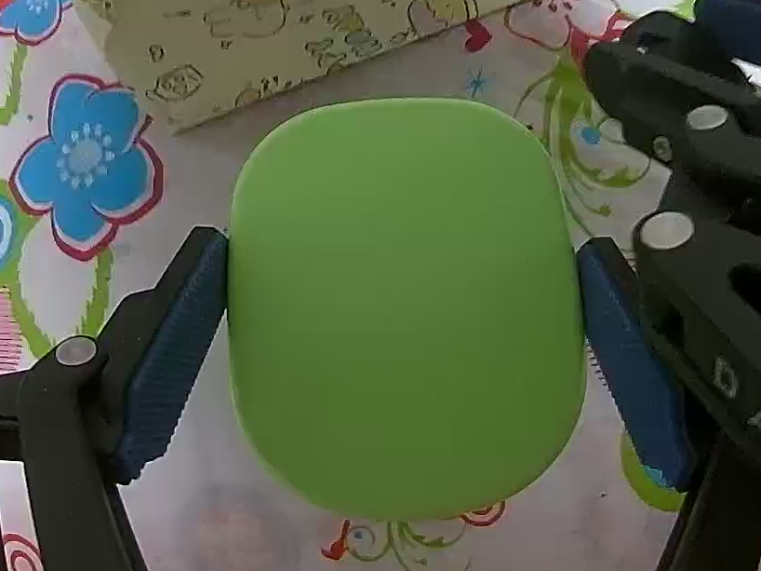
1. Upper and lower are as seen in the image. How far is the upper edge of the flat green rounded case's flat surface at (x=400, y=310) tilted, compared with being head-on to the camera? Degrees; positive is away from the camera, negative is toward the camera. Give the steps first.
Normal (right, down, forward): [-0.05, -0.14, -0.99]
Result: 6
